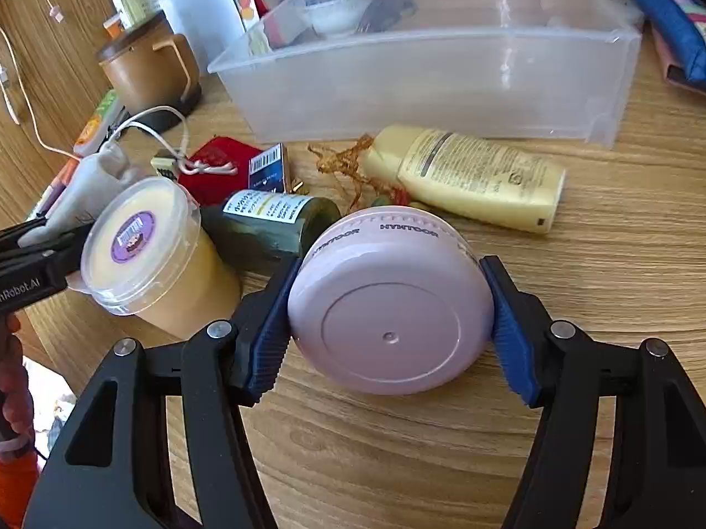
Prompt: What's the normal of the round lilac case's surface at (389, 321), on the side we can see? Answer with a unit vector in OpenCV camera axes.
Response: (-0.10, 0.46, -0.88)

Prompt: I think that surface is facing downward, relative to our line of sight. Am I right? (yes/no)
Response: Yes.

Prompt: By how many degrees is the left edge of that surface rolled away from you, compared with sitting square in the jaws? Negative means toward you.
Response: 1

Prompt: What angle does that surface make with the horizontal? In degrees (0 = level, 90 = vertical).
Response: 57°.

